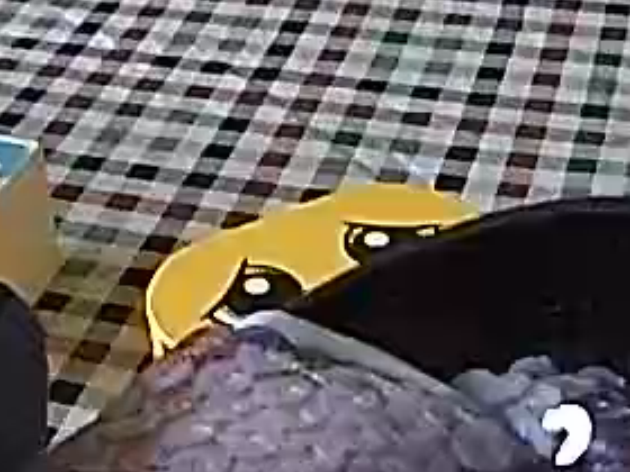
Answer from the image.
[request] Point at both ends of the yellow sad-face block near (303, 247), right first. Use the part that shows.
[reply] (467, 184) and (139, 308)
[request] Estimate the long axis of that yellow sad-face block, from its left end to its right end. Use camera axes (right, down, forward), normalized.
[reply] x=0.86, y=-0.33, z=0.39
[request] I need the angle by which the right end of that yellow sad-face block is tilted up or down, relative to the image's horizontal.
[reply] 21 deg up
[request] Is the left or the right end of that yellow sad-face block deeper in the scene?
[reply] right
